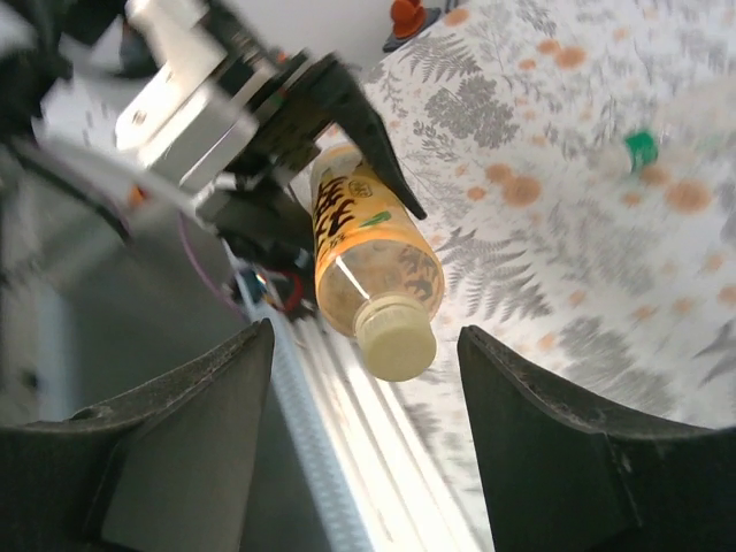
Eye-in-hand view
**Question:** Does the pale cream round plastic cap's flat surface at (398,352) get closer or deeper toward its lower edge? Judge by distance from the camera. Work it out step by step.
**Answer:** Normal (right, down, forward): x=0.14, y=0.35, z=-0.93
Result: deeper

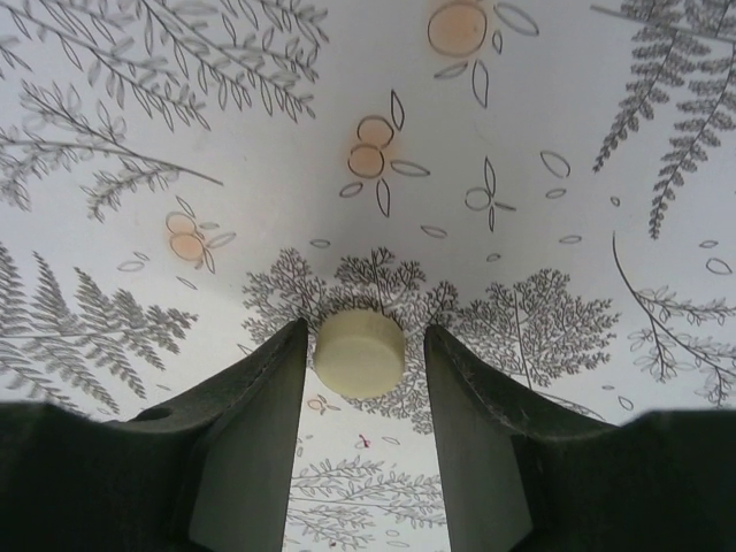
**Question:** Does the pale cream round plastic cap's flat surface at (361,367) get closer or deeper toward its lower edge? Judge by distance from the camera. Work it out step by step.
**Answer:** Normal (right, down, forward): x=-0.07, y=0.56, z=-0.82
Result: deeper

